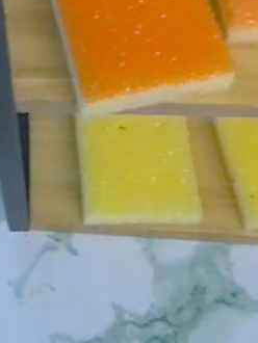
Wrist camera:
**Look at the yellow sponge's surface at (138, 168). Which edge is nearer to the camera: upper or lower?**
The lower edge.

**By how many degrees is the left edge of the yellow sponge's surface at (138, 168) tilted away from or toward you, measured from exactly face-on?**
Toward me by 7°.

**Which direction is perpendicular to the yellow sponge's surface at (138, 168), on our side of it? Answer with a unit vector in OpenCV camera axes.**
x=0.10, y=-0.32, z=-0.94

